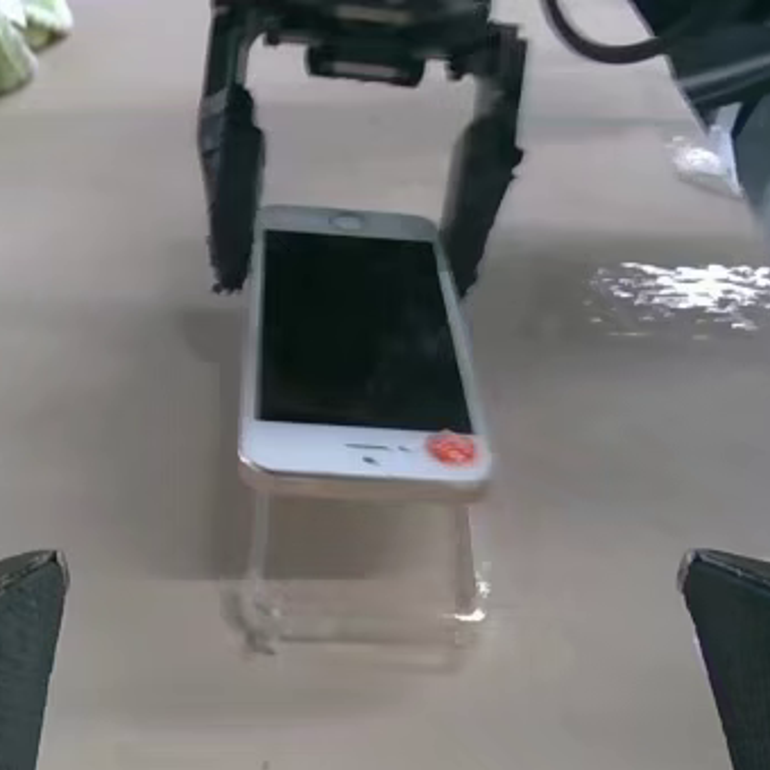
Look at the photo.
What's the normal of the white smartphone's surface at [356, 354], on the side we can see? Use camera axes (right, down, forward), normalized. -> [0.12, -0.76, -0.64]
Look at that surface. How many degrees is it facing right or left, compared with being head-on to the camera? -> 9 degrees right
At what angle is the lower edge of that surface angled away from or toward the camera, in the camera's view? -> 52 degrees toward
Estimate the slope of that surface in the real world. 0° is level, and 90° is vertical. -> 4 degrees
